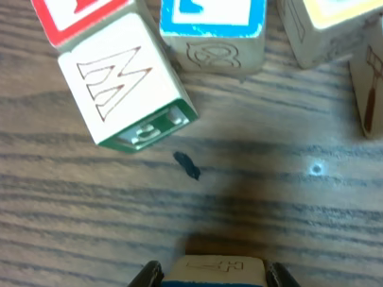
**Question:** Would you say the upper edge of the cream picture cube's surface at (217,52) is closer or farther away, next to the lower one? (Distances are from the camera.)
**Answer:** Closer

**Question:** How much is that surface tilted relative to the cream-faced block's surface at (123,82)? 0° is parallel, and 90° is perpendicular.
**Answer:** 89°

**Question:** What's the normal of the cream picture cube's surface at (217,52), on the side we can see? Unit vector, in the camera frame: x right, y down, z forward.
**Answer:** (-0.06, 0.99, -0.14)

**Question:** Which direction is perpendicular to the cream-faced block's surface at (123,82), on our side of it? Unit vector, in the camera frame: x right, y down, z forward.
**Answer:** (-0.22, -0.13, -0.97)

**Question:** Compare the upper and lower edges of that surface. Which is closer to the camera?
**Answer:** Lower

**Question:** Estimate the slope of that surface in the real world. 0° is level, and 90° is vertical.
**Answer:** 0°

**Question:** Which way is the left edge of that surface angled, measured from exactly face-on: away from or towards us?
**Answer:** Away

